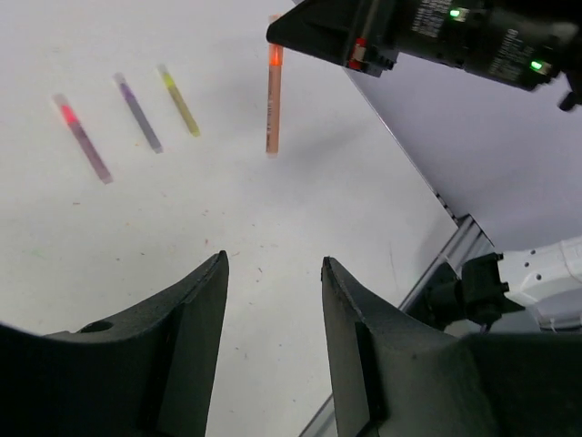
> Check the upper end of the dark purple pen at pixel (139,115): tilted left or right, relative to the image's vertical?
left
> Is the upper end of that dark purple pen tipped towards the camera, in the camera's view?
no
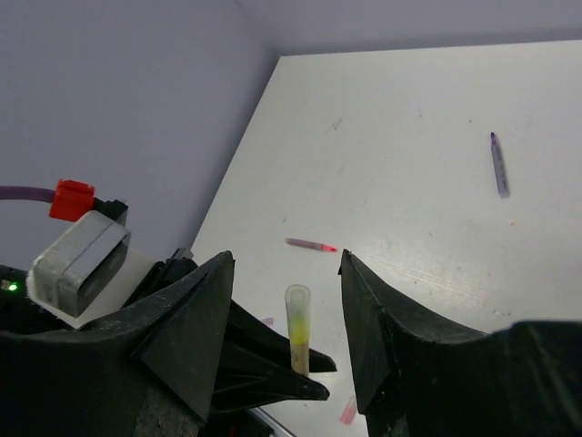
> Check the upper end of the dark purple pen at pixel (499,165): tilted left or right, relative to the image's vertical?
left
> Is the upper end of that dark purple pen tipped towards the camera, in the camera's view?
no
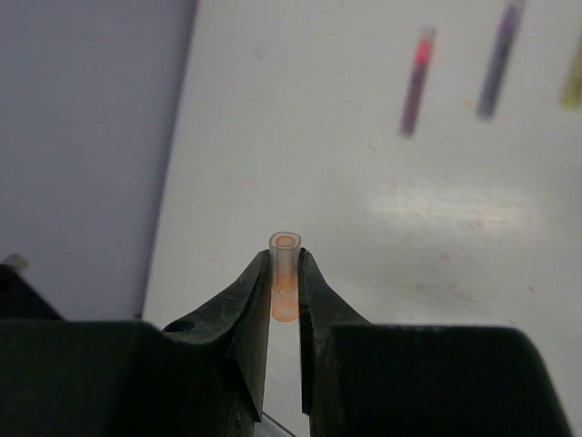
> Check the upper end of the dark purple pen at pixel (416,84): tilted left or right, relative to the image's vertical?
right
